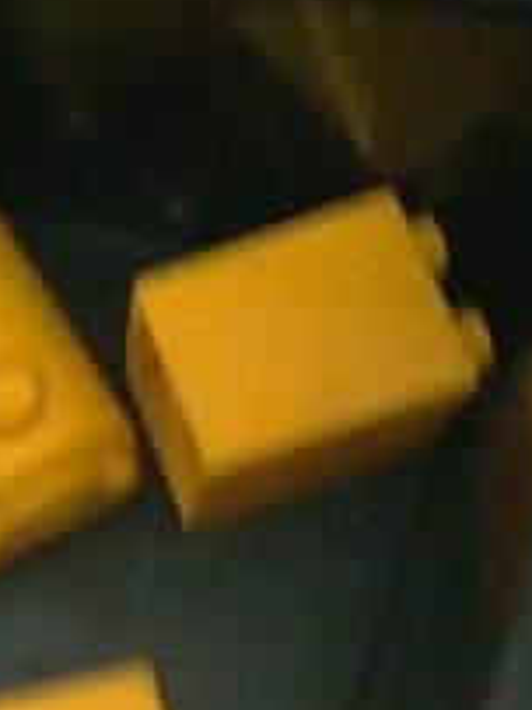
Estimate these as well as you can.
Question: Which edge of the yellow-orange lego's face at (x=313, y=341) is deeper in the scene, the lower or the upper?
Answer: Upper

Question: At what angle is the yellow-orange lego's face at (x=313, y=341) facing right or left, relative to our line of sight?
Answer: 9 degrees right

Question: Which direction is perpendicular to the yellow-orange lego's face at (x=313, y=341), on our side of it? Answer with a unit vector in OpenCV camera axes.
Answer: x=0.12, y=-0.36, z=-0.92

